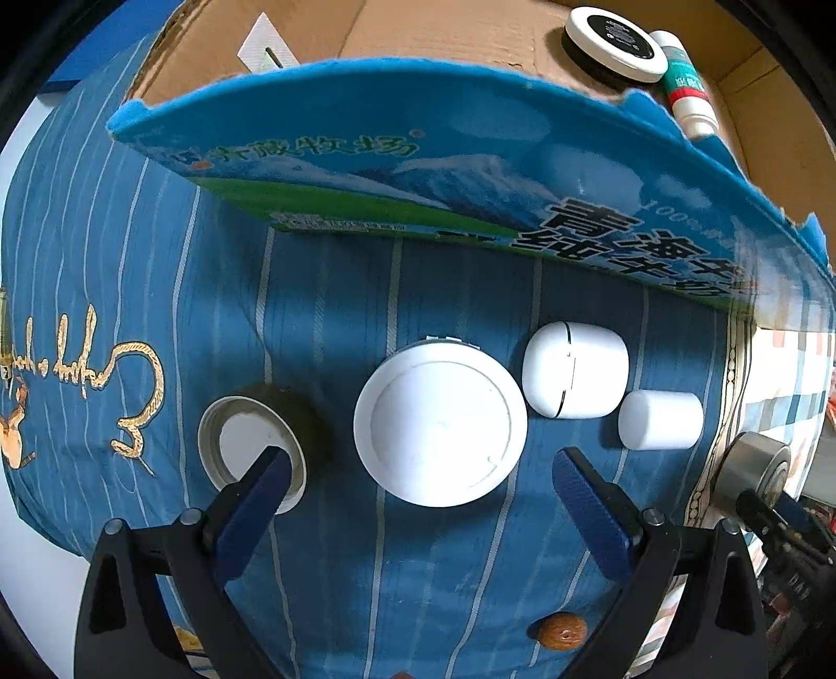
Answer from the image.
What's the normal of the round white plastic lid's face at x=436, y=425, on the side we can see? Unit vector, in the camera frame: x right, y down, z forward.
x=-0.02, y=0.05, z=-1.00
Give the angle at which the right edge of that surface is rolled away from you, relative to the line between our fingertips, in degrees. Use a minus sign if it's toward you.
-1
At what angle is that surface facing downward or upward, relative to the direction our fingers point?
Up by 10 degrees
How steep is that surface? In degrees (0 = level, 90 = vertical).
1 degree
